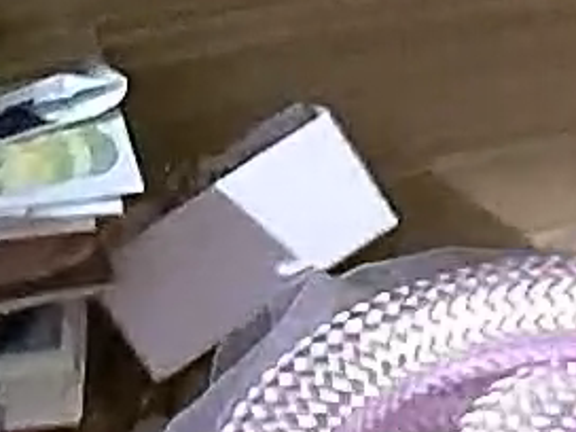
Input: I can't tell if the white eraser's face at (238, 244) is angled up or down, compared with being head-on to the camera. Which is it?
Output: Down
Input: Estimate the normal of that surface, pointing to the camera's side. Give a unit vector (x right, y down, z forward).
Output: x=0.08, y=0.17, z=-0.98
